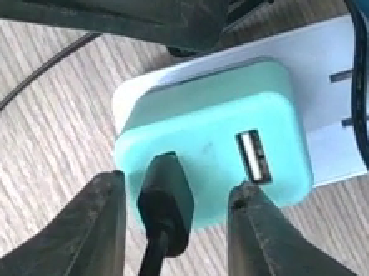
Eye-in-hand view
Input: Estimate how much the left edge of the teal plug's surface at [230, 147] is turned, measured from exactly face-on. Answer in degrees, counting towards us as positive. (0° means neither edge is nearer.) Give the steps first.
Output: Normal (right, down, forward): x=-0.11, y=0.13, z=-0.99
Result: -3
